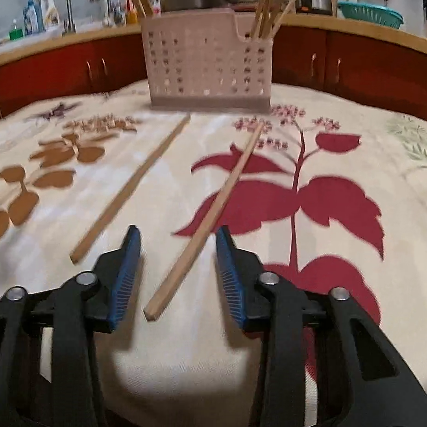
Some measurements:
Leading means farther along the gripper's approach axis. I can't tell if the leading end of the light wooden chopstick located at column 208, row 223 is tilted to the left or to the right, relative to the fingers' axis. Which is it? right
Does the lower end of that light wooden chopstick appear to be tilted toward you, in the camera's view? yes
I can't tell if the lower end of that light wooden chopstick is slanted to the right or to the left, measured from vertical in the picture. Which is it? left
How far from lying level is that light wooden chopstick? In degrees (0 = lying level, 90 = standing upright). 0°
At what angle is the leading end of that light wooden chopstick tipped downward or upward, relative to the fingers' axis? 20° up
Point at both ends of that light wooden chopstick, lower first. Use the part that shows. column 147, row 320 and column 262, row 122
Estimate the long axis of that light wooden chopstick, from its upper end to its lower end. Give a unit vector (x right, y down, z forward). (-0.36, 0.63, -0.69)
